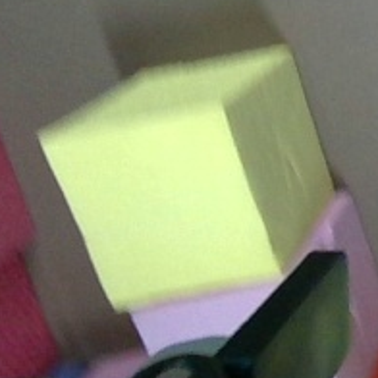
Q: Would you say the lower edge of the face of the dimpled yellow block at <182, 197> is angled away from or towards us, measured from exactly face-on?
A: Away from us.
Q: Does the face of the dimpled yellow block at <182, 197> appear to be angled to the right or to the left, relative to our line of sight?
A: To the left.
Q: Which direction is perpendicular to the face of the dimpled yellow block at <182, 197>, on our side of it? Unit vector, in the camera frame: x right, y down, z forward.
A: (-0.42, 0.41, -0.81)
